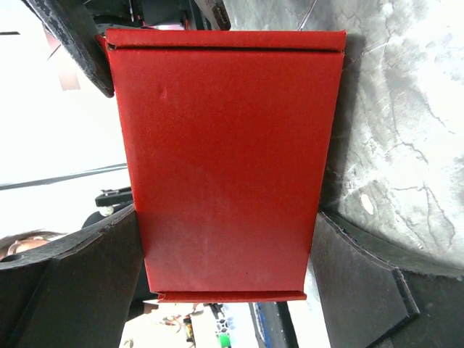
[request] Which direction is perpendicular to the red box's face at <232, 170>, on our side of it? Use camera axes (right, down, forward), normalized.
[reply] (0.00, 0.48, -0.88)
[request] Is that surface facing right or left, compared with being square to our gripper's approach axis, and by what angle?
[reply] right by 2°
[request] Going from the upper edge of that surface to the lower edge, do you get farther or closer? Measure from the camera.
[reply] farther
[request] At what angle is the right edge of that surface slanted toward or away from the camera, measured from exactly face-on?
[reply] 0°
